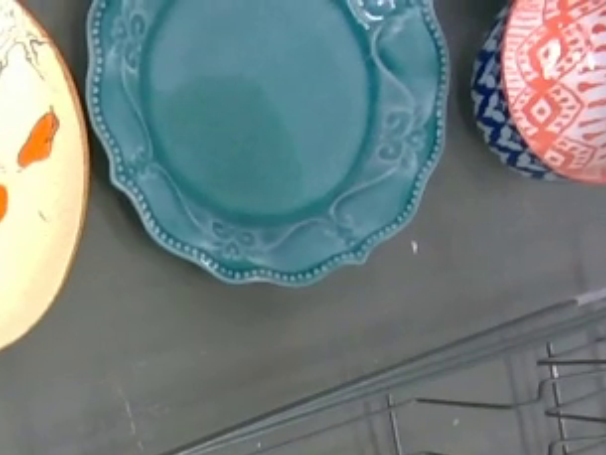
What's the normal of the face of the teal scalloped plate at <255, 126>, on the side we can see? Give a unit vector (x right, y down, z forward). (0.52, -0.21, -0.83)
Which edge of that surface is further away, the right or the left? right
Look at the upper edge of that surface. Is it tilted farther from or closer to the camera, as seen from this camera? farther
